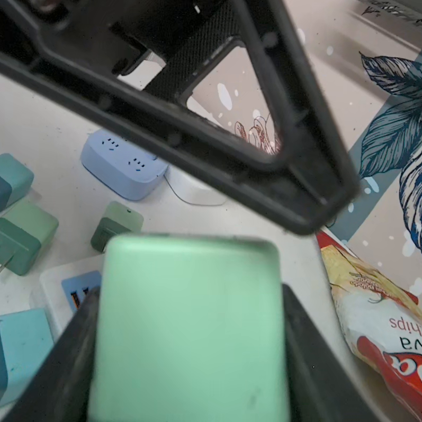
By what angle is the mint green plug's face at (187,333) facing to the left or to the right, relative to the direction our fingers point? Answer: to the left by 2 degrees
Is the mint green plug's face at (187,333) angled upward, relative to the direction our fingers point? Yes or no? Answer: yes
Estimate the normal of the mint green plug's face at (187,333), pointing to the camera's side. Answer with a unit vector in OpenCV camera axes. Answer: (0.04, -0.04, -1.00)
